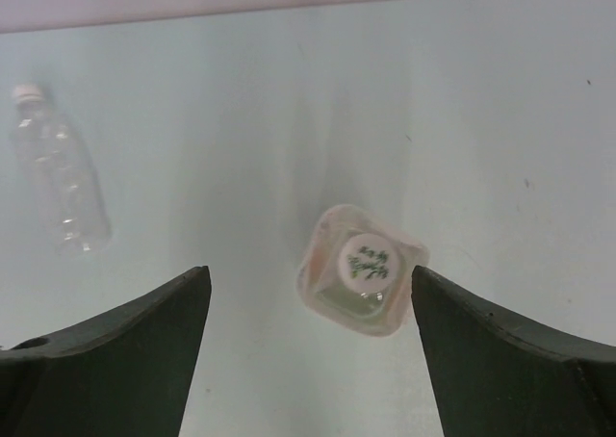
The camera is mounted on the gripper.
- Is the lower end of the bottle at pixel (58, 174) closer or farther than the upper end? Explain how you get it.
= Ends: lower (87, 252); upper (25, 84)
Axis, upper to lower (right, down, forward): [0.44, 0.87, -0.22]
Result: closer
